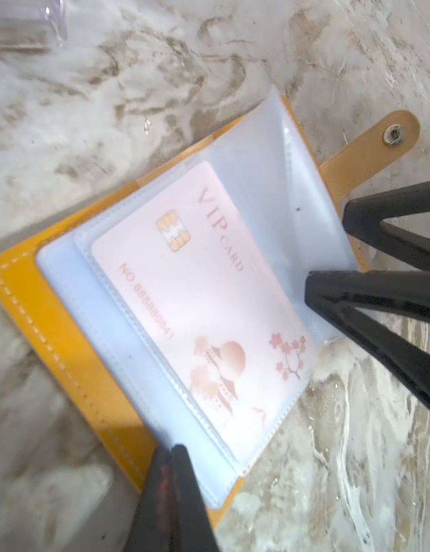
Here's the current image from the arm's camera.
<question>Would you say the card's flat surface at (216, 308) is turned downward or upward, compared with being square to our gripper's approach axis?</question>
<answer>up</answer>
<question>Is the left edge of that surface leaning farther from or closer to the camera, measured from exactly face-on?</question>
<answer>closer</answer>
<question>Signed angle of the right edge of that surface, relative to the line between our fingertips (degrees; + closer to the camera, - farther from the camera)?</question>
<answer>-28</answer>
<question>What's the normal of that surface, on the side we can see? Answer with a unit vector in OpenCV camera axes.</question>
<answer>(0.60, -0.17, -0.79)</answer>
